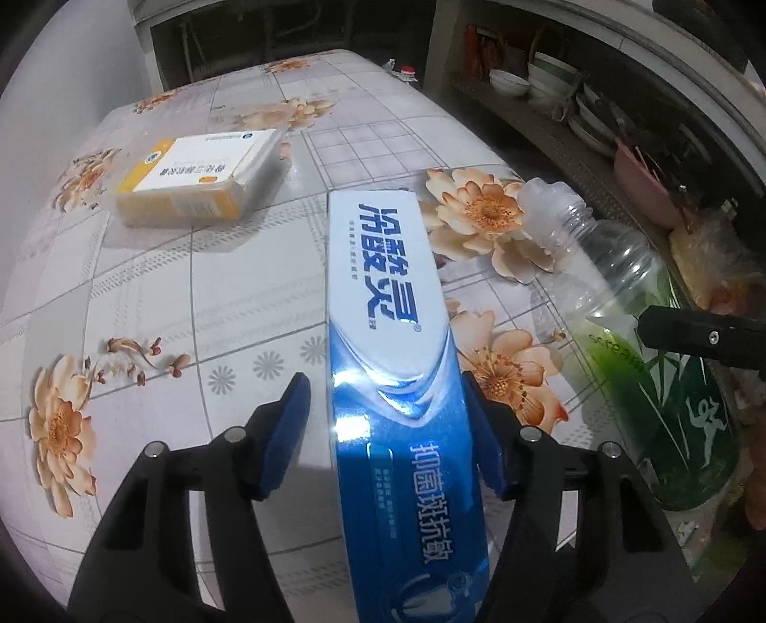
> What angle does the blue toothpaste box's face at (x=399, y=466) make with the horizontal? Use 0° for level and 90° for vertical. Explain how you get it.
Normal (right, down, forward): [0.05, -0.55, -0.84]
Up: [0.07, -0.47, -0.88]
Result: 5°
